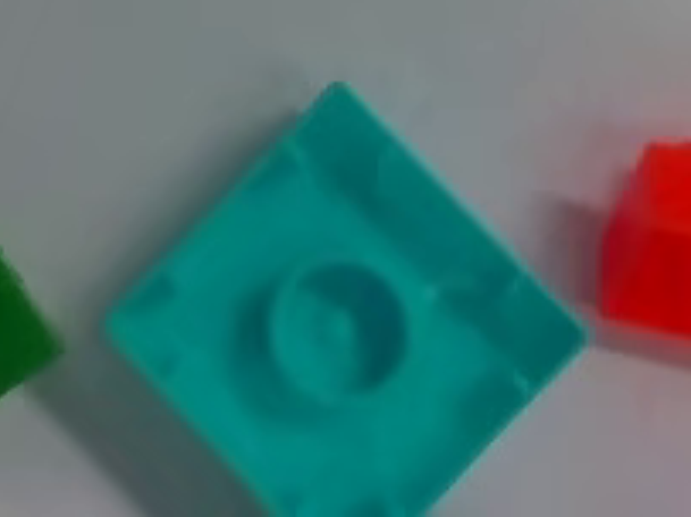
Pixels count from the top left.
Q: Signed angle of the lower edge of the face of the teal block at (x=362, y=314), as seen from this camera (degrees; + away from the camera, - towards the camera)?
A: 4
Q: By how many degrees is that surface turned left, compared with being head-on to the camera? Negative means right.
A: -4
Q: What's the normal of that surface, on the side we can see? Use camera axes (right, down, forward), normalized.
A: [0.06, 0.05, -1.00]
